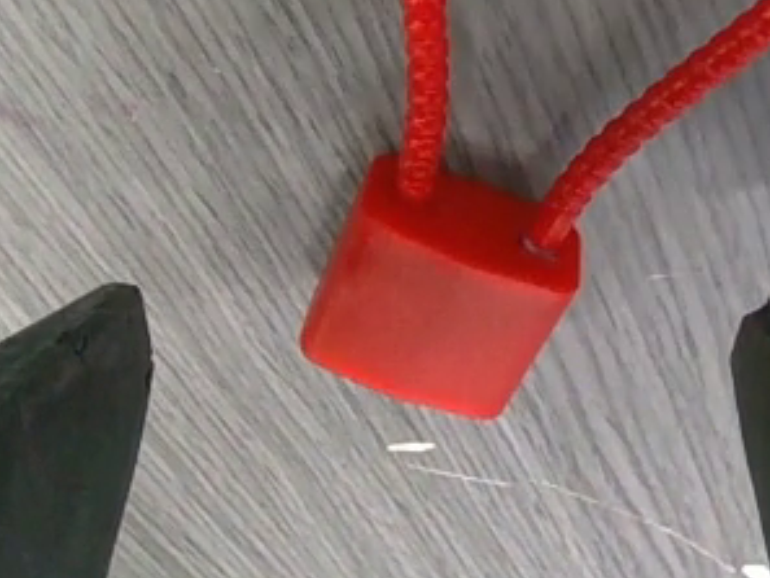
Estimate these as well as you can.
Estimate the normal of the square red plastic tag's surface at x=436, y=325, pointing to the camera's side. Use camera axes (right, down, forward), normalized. (-0.07, 0.65, -0.76)
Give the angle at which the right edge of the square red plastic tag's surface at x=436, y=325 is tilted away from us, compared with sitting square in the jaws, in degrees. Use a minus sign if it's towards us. -1
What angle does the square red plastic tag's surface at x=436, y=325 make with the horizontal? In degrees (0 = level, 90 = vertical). 4°
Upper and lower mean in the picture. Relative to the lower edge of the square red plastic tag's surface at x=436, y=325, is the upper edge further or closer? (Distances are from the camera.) Closer
